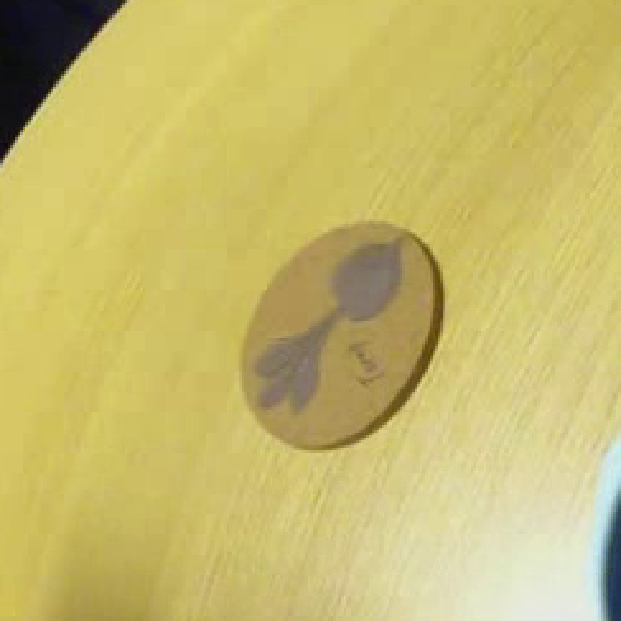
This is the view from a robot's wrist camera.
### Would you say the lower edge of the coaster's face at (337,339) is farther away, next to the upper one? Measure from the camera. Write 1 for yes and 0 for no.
0

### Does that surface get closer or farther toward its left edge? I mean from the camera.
farther

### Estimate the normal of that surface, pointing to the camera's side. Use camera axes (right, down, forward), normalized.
x=-0.63, y=-0.41, z=-0.66

